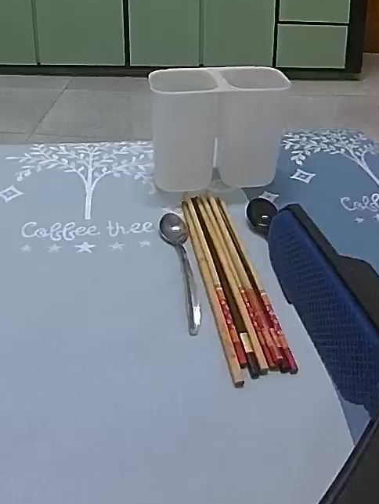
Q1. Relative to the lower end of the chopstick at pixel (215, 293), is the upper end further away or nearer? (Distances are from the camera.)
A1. further away

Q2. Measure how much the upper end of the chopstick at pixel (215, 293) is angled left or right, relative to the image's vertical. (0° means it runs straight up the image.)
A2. left by 17°

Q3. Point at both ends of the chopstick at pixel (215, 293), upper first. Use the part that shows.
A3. (185, 199) and (242, 386)

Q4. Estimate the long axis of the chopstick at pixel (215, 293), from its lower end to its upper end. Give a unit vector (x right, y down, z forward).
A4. [-0.19, -0.64, 0.74]

